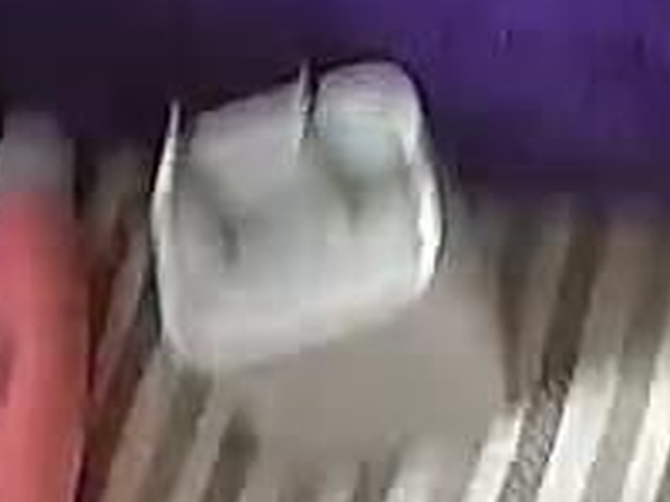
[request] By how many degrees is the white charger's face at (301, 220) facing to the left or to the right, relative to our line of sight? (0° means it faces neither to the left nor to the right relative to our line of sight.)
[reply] left by 21 degrees
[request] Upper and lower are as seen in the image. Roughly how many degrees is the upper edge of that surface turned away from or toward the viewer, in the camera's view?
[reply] away by 31 degrees
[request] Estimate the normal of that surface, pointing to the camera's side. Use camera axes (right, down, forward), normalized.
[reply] x=-0.31, y=-0.47, z=-0.83
